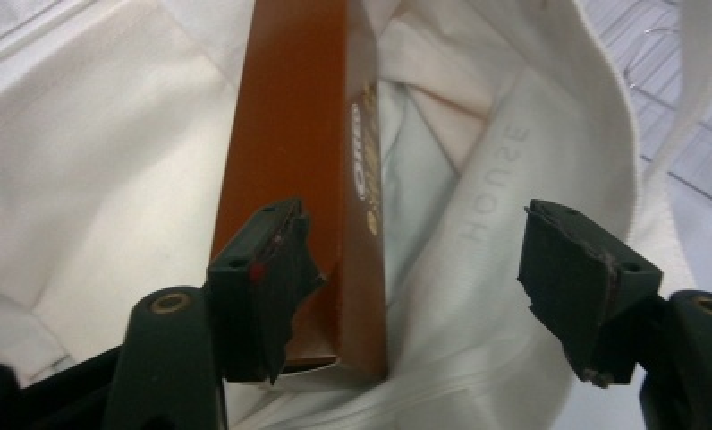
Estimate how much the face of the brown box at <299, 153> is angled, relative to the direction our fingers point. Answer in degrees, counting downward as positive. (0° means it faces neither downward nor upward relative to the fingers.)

-44

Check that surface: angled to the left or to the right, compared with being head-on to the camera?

left

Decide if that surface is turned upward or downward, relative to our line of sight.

up

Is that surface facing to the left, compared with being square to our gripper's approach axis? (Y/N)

Y

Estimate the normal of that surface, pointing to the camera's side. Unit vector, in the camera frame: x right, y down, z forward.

x=-0.28, y=-0.43, z=-0.86

